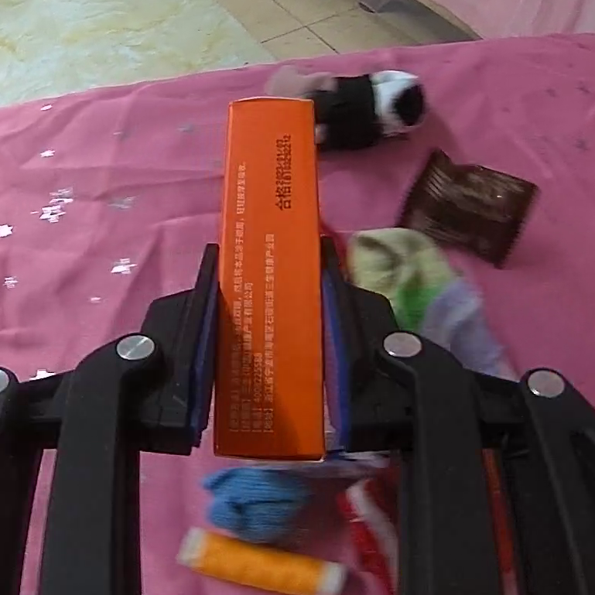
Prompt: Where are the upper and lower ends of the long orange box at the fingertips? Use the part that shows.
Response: (270, 98) and (272, 459)

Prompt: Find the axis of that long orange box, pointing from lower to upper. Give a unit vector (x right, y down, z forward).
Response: x=-0.03, y=-0.95, z=0.32

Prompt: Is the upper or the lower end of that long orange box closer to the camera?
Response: The lower end.

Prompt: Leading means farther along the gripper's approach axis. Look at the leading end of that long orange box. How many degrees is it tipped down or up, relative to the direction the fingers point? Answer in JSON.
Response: {"direction": "up", "degrees": 37}

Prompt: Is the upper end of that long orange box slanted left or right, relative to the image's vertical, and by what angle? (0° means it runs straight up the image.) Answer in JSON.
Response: {"direction": "none", "degrees": 0}

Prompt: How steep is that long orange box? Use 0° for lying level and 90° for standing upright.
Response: 4 degrees.

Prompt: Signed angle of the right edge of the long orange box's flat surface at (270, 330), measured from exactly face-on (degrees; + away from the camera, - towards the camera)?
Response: 0

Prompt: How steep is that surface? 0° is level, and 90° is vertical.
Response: 6 degrees.

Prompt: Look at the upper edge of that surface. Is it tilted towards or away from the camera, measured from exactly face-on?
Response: Away.

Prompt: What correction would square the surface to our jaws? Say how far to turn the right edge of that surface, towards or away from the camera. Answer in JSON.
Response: {"turn": "away", "degrees": 1}

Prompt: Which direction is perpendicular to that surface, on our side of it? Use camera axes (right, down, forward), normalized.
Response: x=0.05, y=-0.30, z=-0.95

